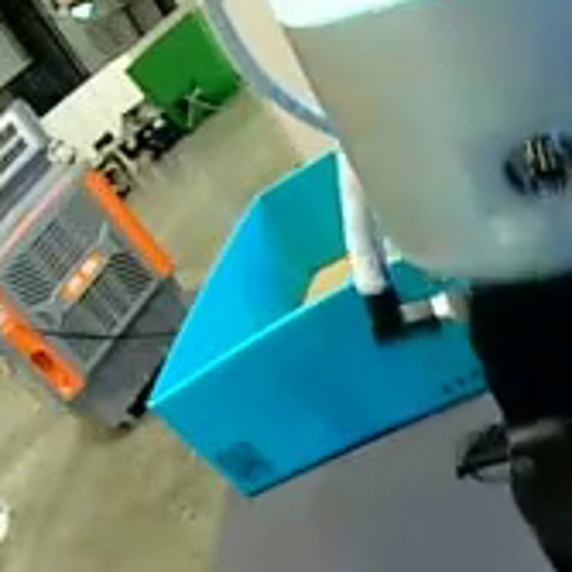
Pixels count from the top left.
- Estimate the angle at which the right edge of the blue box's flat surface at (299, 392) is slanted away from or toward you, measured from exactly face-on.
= 12° toward me
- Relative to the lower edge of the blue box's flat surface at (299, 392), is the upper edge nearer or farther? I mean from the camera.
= Nearer
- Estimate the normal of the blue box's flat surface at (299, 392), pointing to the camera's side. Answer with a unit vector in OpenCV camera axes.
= [-0.19, 0.58, -0.79]
